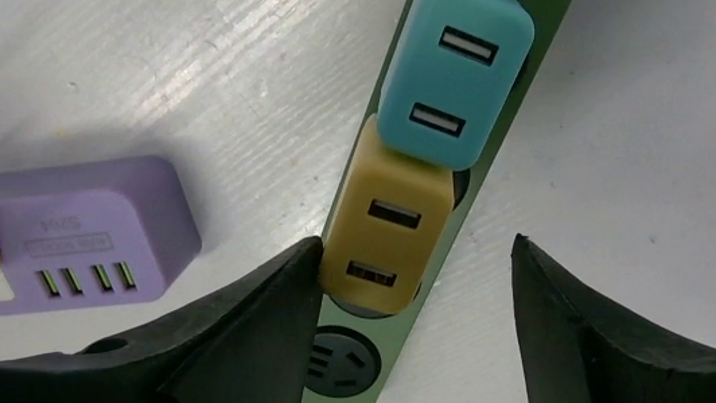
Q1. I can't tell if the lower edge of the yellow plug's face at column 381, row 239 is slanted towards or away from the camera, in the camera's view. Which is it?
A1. Away.

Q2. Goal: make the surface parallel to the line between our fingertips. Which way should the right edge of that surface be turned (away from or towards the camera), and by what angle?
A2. Turn it towards the camera by 1°.

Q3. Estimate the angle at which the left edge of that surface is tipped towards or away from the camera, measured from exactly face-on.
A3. Away by 6°.

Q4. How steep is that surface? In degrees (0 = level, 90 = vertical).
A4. 2°.

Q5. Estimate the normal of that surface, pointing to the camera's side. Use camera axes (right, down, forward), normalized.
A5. (-0.13, 0.41, -0.90)

